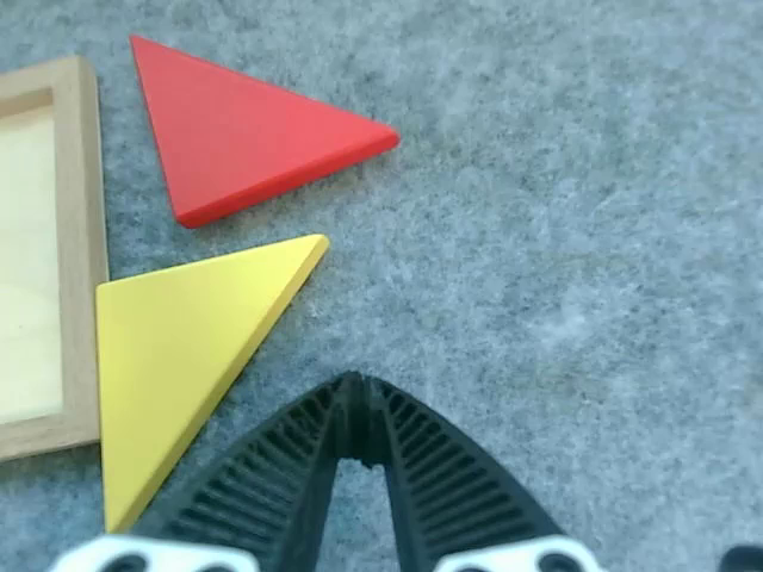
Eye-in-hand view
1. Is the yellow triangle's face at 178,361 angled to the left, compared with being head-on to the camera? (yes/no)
yes
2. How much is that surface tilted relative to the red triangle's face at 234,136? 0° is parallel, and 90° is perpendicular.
2 degrees
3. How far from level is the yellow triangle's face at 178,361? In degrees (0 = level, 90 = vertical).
1 degree
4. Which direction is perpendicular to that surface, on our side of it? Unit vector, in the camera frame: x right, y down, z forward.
(-0.19, -0.20, -0.96)
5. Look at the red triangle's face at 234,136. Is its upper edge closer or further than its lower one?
further
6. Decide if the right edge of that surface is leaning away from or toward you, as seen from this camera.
toward
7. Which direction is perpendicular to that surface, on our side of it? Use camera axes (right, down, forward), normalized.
(-0.18, -0.24, -0.95)
